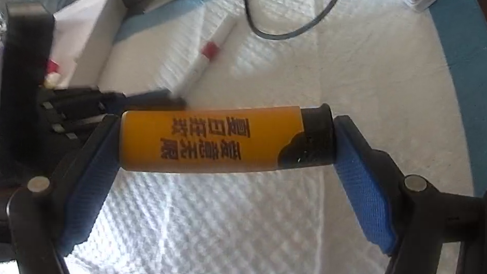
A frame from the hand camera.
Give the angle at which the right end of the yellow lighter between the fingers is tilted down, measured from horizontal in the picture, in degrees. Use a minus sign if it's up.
-2
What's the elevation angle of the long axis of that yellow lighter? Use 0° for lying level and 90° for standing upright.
31°
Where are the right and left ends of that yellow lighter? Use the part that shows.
column 333, row 134 and column 120, row 142
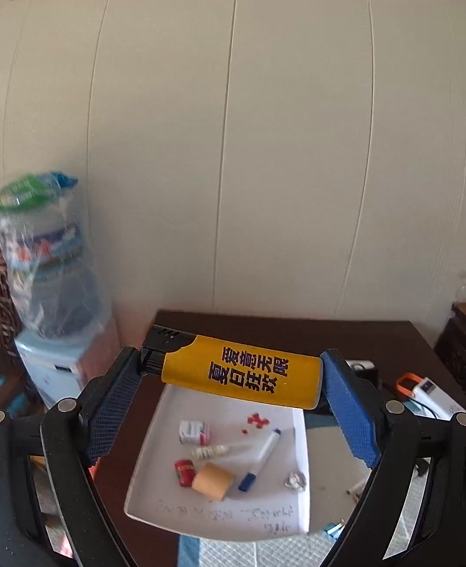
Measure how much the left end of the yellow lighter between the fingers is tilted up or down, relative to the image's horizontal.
12° up
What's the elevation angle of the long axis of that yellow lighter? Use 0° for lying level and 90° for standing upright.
2°
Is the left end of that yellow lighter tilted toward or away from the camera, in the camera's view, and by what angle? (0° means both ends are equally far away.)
4° away from the camera
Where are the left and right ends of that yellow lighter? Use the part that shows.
column 141, row 348 and column 321, row 386
